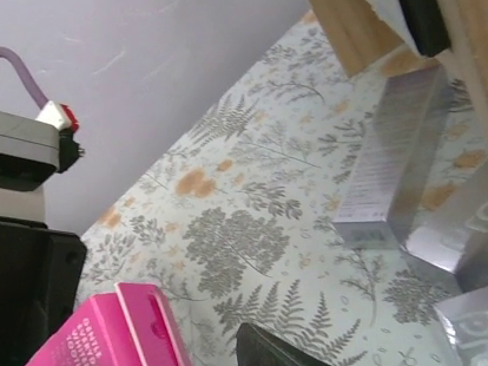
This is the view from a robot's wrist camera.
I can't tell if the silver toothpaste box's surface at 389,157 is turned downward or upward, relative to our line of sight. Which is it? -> Up
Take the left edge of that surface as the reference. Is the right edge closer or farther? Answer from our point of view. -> Closer
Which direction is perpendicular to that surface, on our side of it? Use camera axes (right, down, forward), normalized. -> x=-0.51, y=-0.65, z=-0.56
